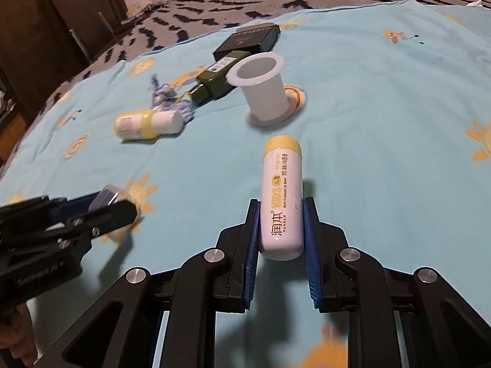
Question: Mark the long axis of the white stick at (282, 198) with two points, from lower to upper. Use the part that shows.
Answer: (281, 261) and (283, 135)

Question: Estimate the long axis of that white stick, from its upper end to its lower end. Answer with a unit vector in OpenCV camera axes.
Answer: x=-0.10, y=0.84, z=-0.53

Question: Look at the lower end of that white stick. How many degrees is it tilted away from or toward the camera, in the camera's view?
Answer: 31° toward the camera

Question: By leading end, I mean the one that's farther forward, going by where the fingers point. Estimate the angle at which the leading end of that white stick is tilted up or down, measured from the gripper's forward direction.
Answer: 34° up

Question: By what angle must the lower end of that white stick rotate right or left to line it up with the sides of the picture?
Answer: Turn it 1° right

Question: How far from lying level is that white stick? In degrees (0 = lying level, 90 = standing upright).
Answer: 5°

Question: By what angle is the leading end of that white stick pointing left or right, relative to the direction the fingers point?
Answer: 1° right

